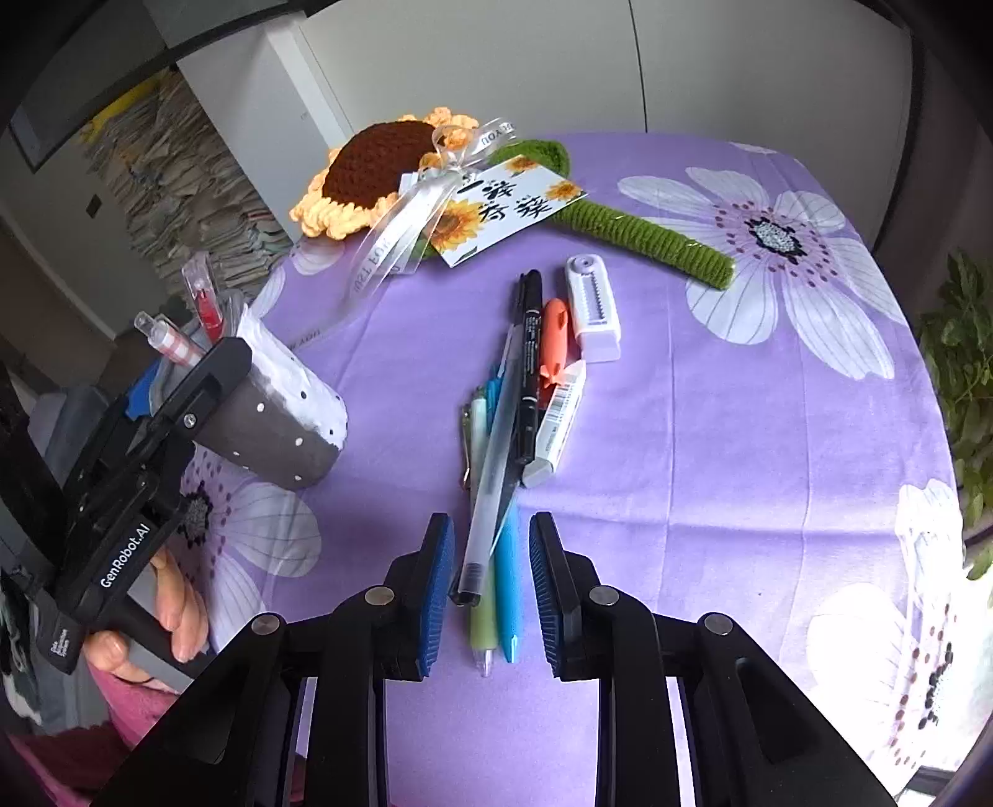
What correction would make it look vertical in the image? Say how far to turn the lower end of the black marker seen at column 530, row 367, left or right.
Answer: Turn it right by 2 deg
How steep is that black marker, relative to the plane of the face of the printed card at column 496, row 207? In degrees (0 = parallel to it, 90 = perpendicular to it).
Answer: 13 deg
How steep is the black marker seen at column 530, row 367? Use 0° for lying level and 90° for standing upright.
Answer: 6 deg
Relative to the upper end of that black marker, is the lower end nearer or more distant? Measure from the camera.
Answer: Nearer
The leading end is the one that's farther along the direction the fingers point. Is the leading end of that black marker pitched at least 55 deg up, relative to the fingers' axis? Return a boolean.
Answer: False
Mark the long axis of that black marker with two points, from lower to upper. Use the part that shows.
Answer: column 526, row 464 and column 533, row 270
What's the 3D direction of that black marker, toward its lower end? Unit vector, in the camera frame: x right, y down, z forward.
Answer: (-0.08, 0.80, -0.59)
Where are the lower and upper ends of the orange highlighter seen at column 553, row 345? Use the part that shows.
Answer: column 549, row 392 and column 556, row 298
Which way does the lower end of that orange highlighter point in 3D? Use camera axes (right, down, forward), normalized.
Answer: (-0.15, 0.80, -0.58)
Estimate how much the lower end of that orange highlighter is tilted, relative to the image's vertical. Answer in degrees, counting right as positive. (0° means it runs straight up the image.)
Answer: -4
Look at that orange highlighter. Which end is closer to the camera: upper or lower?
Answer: Lower
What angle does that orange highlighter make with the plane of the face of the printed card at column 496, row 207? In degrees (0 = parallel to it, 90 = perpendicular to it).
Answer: 14 deg
